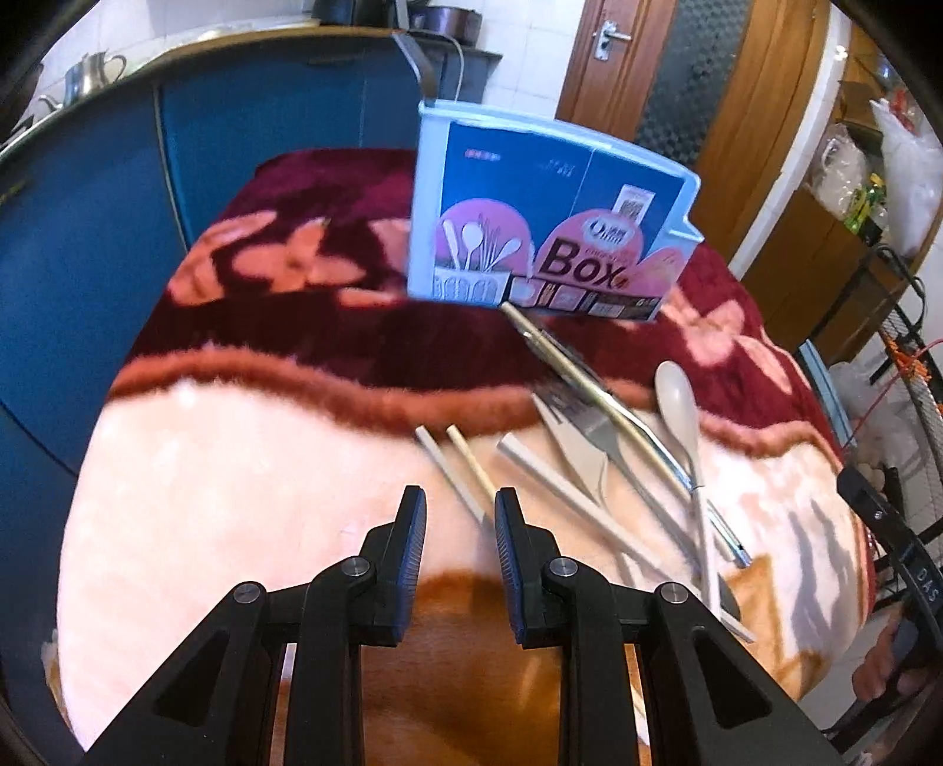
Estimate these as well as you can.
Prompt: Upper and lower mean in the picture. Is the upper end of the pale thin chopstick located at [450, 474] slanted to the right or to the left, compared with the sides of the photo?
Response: left

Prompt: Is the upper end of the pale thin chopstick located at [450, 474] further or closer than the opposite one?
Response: further

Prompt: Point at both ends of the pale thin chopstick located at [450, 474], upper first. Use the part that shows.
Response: [417, 428] and [483, 521]

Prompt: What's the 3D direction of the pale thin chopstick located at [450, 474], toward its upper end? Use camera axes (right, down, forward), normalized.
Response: (-0.58, -0.73, 0.36)

